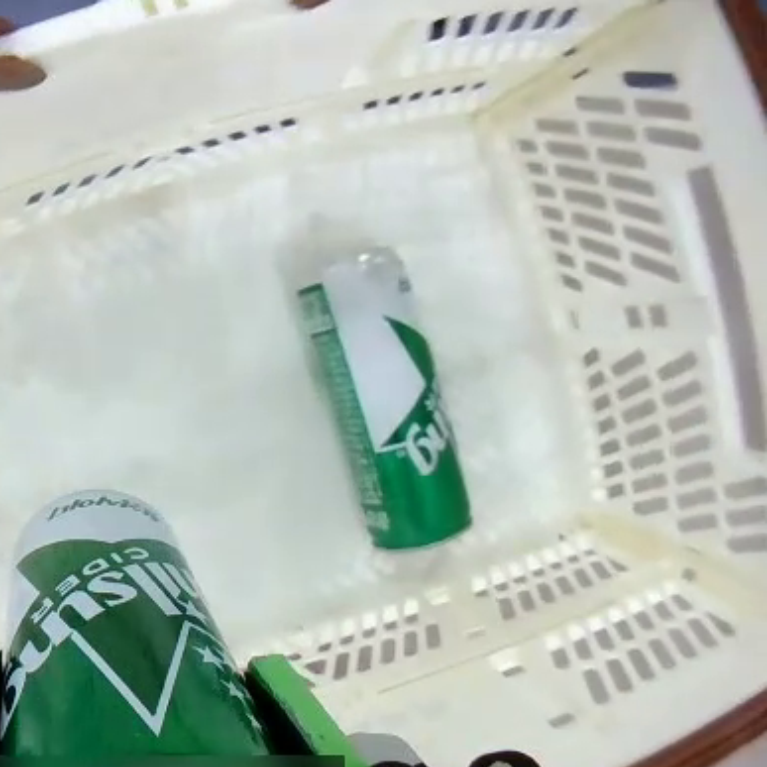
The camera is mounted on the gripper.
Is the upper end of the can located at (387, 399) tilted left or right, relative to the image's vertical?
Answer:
Left
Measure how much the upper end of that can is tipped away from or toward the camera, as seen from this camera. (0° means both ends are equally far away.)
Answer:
8° toward the camera
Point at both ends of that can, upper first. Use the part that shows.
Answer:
(344, 255) and (423, 546)
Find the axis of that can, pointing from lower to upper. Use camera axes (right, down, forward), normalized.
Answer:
[-0.26, -0.96, -0.11]
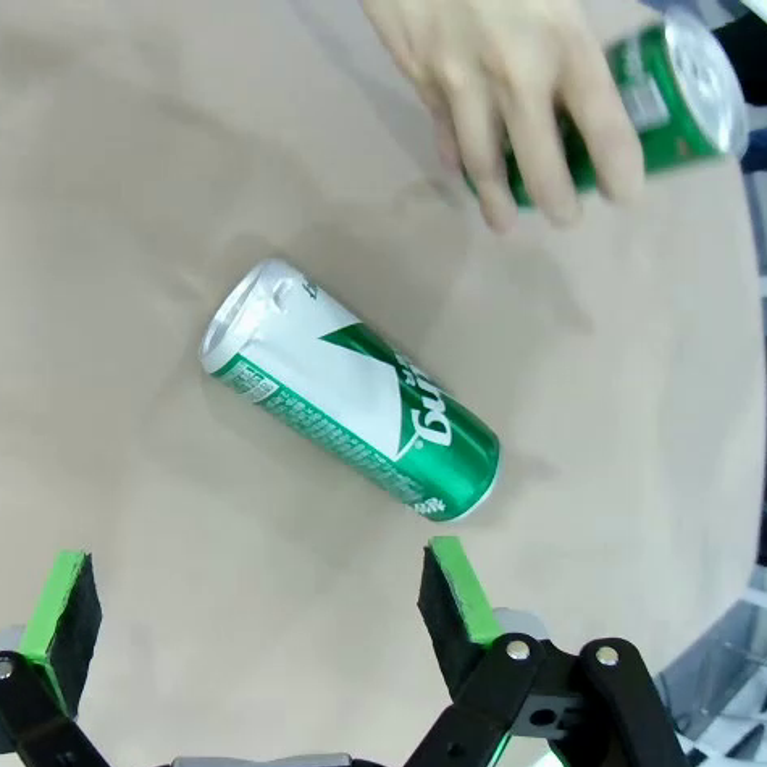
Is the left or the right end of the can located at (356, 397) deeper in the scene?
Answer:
The right end
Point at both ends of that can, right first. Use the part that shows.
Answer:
(483, 500) and (227, 296)
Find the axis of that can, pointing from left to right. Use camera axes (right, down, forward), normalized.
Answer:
[0.70, 0.58, 0.41]
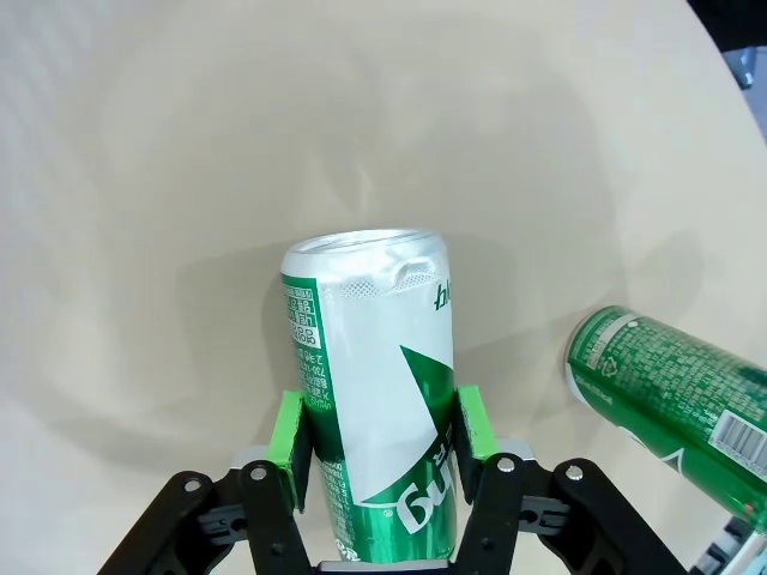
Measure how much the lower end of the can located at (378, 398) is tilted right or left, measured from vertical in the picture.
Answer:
6° right
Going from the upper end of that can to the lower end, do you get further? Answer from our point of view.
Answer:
Yes
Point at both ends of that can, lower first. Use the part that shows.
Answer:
(397, 564) and (361, 230)
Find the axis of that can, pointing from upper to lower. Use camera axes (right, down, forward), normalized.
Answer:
[0.09, 0.98, 0.16]
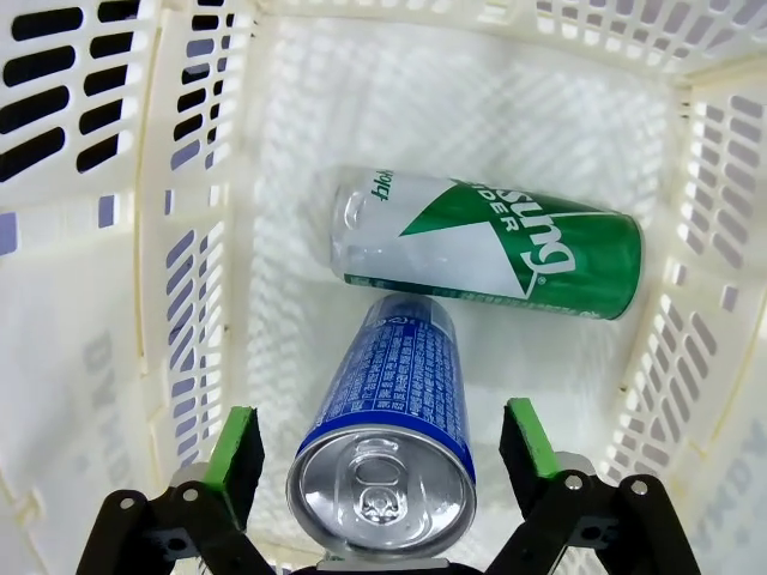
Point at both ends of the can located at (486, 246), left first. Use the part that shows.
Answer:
(331, 221) and (640, 276)
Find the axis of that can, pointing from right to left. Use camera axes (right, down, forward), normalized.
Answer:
[-0.99, -0.16, 0.06]
